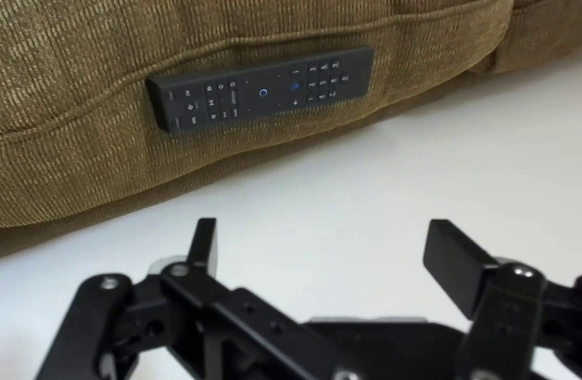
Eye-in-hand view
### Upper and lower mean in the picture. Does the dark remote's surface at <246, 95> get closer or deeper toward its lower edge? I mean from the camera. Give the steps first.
Normal (right, down, forward): x=0.36, y=0.55, z=-0.75
Result: Deeper

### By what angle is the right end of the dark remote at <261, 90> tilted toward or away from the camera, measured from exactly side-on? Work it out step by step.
Ends: right <375, 69>; left <153, 110>
Axis, left to right (right, down, forward): x=0.94, y=-0.22, z=0.27
Result: Away by 16 degrees

